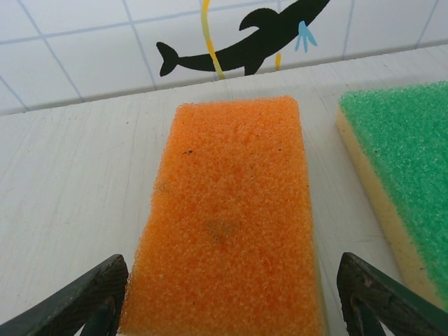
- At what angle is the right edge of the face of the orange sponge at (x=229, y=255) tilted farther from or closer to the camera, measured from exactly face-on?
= Closer to the camera by 5 degrees.
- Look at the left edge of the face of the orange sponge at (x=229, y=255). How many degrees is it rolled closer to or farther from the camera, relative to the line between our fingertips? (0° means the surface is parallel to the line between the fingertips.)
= Farther from the camera by 4 degrees.
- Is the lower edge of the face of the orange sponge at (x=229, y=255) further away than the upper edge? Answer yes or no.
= No.
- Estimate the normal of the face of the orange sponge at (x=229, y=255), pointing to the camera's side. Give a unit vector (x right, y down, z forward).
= (-0.09, -0.71, -0.69)
